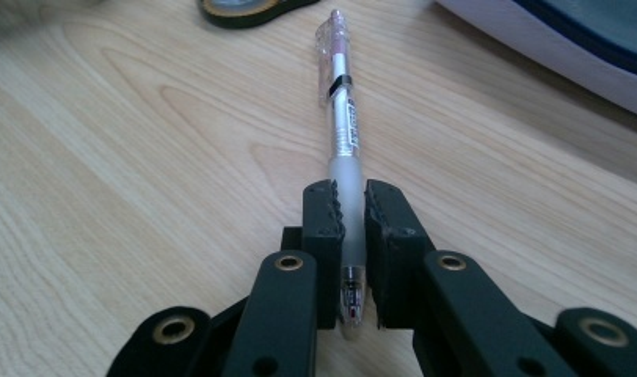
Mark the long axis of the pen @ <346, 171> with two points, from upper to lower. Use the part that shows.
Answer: <328, 11> and <363, 326>
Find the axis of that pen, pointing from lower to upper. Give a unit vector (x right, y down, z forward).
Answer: (-0.05, -0.86, 0.50)
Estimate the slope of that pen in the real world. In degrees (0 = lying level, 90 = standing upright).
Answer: 2 degrees
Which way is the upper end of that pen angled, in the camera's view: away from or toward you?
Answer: Away
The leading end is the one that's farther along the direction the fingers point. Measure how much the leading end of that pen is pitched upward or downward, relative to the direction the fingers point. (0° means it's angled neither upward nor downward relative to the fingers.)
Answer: 43 degrees up
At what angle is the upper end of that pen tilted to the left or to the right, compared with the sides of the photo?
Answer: 6 degrees left
